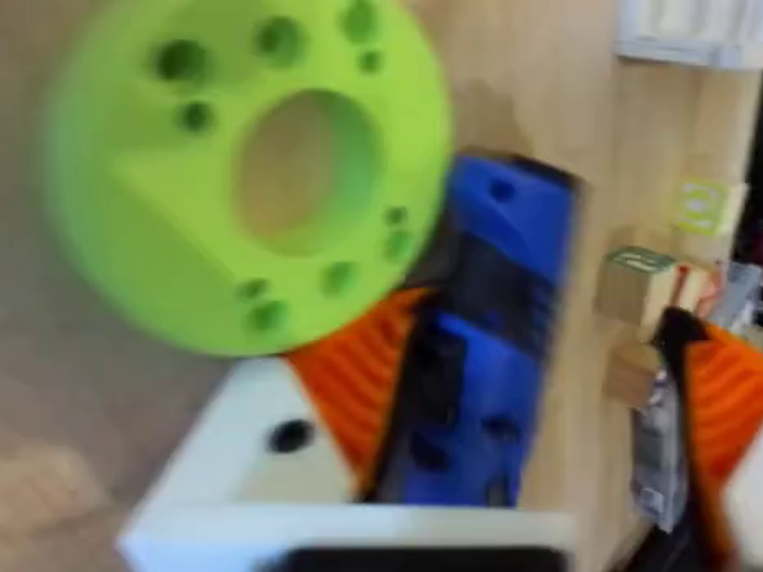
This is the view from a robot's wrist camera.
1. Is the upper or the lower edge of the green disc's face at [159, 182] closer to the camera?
upper
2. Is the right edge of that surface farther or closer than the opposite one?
farther
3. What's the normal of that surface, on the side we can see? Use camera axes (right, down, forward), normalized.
[0.61, 0.35, -0.71]
